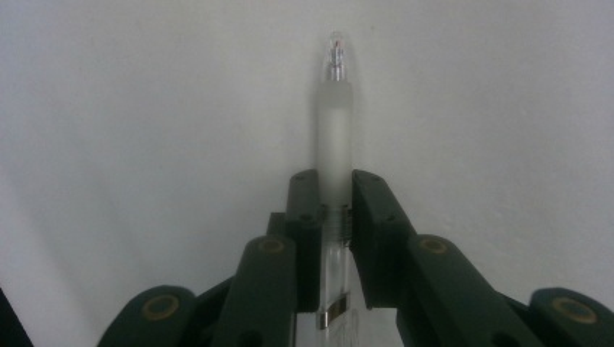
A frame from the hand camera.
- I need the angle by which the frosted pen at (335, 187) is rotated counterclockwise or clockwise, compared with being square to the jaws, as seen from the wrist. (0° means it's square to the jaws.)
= counterclockwise by 1°
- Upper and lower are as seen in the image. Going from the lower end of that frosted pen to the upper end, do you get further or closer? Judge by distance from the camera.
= closer
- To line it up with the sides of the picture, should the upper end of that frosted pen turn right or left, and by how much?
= 0°
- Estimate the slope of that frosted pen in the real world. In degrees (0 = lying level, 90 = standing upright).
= 3°
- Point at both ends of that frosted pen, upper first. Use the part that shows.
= (336, 33) and (333, 346)
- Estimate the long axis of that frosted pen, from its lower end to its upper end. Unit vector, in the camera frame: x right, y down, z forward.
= x=-0.01, y=-0.99, z=-0.16
